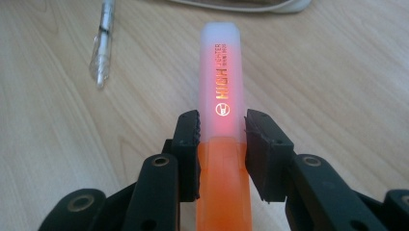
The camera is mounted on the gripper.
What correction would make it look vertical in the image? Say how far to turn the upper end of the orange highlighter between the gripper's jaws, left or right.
Turn it right by 3 degrees.

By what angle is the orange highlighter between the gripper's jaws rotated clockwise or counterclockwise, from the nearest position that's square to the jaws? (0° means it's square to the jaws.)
Counterclockwise by 1 degree.

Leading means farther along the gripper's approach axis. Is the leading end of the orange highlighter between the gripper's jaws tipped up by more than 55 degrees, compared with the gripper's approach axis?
No.

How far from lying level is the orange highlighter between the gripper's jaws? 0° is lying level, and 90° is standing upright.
0 degrees.

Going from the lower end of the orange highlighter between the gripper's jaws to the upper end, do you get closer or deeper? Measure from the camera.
Deeper.

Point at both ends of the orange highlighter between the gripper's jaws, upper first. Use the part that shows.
[217, 22] and [227, 230]

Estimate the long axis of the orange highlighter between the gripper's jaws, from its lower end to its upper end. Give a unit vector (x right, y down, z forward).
[-0.01, -0.90, 0.43]

